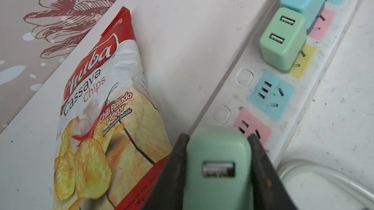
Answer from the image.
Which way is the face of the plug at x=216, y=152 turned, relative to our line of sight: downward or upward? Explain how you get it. Normal (right, down, forward): x=-0.10, y=0.08, z=-0.99
Result: Downward
